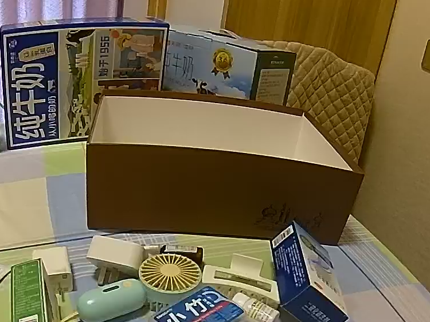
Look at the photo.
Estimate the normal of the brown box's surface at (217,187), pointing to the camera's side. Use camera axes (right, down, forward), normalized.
x=0.14, y=0.42, z=-0.90
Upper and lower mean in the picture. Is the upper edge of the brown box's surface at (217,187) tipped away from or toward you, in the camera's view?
Toward
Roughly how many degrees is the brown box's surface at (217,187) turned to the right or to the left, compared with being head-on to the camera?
9° right
